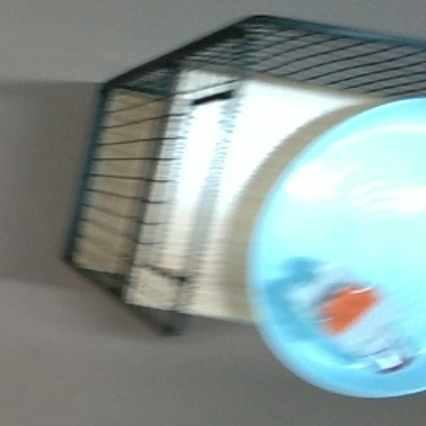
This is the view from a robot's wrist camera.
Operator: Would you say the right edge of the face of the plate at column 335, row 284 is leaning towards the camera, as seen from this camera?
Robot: no
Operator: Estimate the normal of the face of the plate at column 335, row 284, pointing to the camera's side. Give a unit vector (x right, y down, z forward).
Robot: [0.39, -0.04, -0.92]
